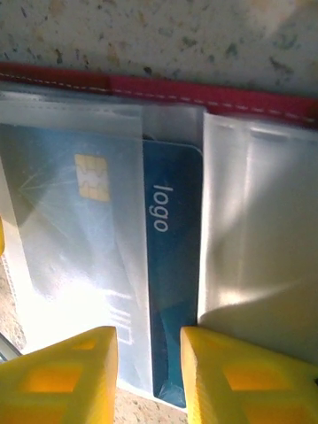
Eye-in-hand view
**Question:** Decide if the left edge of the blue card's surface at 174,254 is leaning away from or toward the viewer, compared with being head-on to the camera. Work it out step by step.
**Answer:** Normal (right, down, forward): x=-0.50, y=0.40, z=-0.77
Result: away from the viewer

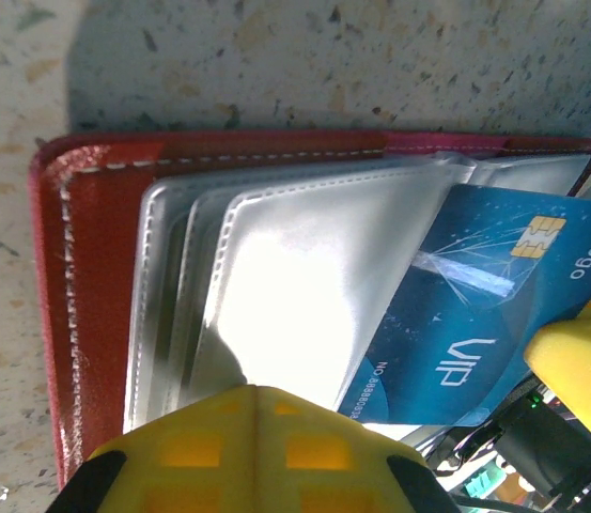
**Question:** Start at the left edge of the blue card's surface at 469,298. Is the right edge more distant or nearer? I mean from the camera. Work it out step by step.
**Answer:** Normal (right, down, forward): x=0.16, y=0.58, z=-0.80
Result: more distant

